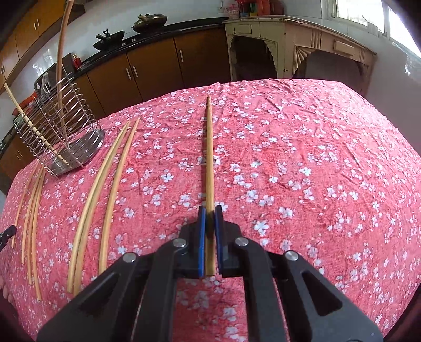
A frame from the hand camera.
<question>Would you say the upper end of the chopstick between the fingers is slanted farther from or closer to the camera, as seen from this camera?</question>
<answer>Farther from the camera</answer>
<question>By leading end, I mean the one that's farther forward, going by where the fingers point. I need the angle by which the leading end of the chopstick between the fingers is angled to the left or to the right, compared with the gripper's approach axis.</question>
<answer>0°</answer>
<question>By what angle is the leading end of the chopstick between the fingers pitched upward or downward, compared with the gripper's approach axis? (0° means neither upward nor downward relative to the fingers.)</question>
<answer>35° upward</answer>
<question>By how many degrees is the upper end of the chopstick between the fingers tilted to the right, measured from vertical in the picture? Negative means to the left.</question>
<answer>0</answer>
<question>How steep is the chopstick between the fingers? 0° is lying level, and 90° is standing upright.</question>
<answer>1°</answer>
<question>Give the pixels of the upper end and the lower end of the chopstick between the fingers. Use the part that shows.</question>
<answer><209, 95> and <210, 276></answer>
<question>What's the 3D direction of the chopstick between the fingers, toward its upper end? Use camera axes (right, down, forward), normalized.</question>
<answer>(0.00, -0.77, 0.64)</answer>
